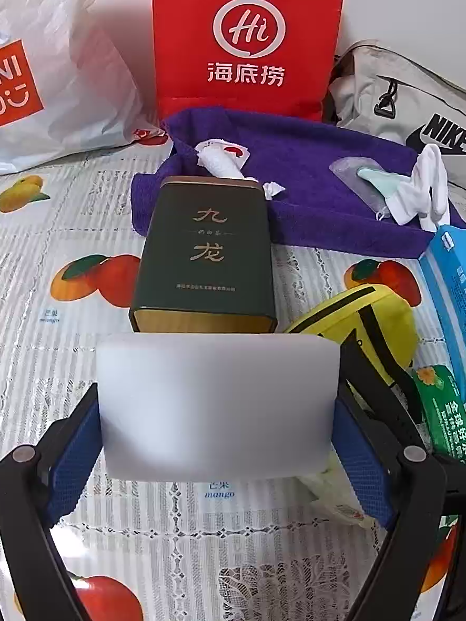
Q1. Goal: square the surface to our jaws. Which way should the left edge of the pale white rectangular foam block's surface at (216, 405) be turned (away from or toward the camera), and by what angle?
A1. turn it 3 degrees away from the camera

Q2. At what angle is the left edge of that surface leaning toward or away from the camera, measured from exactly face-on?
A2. 4 degrees toward

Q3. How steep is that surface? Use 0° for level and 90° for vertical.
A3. 35 degrees

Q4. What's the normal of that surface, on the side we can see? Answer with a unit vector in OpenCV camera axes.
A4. [0.12, 0.03, -0.99]

